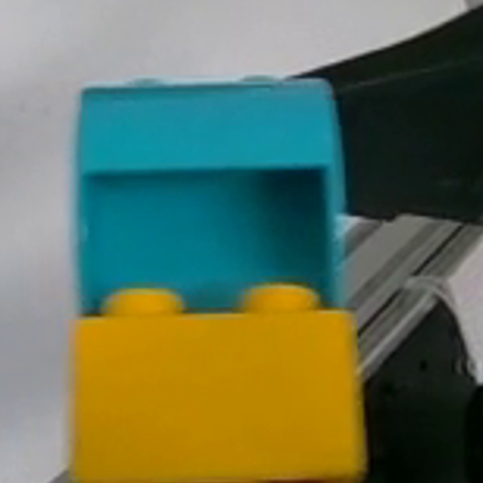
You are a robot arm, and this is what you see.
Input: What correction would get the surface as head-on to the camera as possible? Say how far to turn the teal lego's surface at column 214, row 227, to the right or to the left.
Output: turn it 2° to the left
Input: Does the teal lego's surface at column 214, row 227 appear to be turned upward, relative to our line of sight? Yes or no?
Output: yes
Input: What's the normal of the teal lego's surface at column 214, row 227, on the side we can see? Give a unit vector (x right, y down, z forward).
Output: (0.05, -0.19, -0.98)
